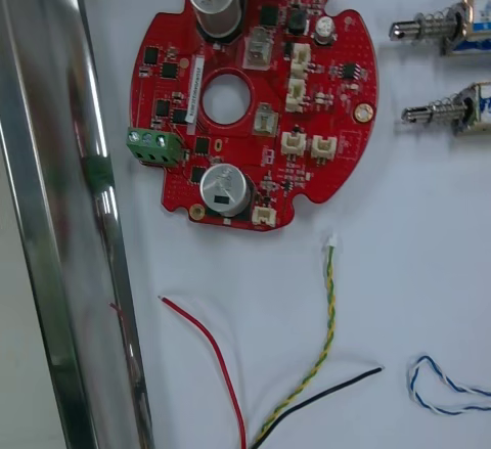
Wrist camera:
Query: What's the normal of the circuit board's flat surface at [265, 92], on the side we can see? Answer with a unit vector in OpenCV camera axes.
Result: [-0.13, -0.11, -0.99]
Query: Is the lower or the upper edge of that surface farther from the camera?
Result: the upper edge
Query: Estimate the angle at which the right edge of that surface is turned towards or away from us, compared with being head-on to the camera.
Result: 5° towards us
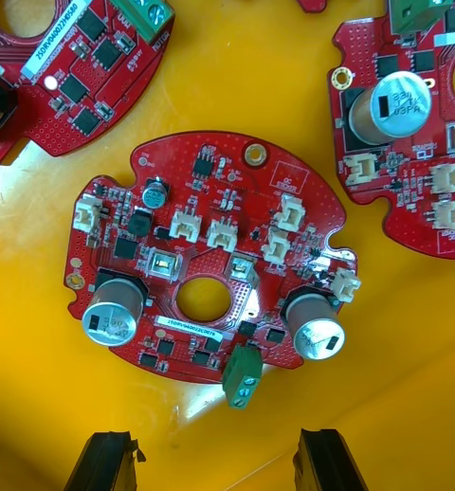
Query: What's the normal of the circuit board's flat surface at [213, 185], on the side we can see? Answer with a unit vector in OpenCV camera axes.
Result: [0.04, 0.41, -0.91]
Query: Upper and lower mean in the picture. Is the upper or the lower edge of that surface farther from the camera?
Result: the lower edge
